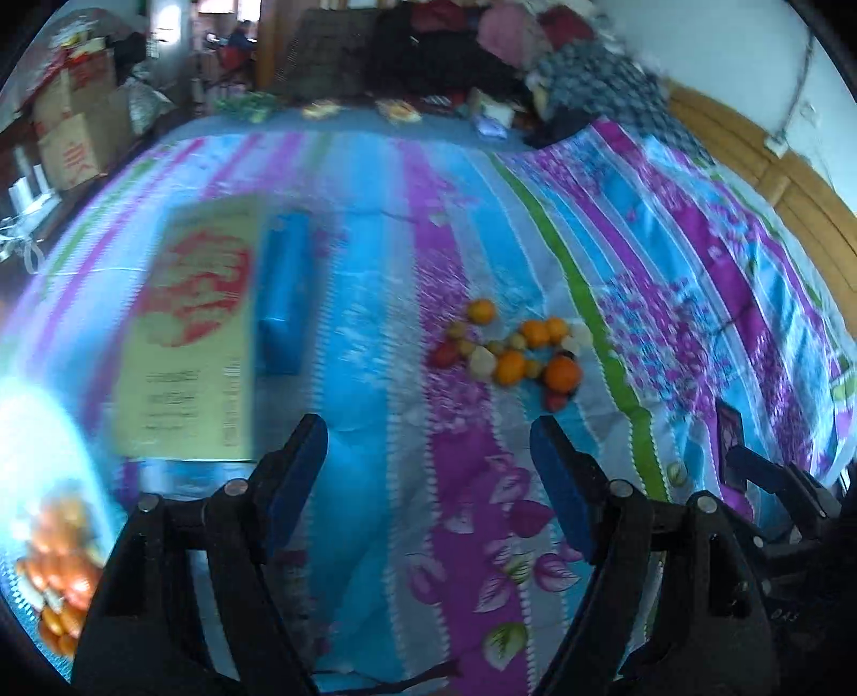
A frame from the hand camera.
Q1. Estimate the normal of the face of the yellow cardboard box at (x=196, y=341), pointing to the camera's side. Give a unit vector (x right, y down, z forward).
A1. [0.18, -0.41, -0.89]

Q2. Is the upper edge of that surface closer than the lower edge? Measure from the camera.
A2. Nope.

